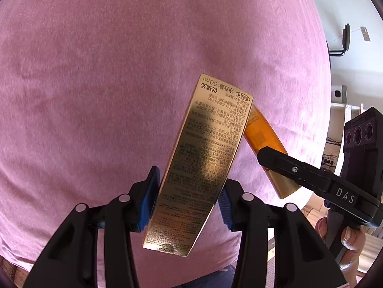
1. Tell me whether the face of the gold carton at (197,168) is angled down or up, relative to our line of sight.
Down.
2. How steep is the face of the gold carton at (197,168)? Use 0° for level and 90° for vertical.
22 degrees.
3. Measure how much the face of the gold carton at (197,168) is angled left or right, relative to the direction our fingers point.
Right by 2 degrees.
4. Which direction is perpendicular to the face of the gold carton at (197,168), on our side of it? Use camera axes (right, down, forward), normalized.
x=0.10, y=0.08, z=-0.99
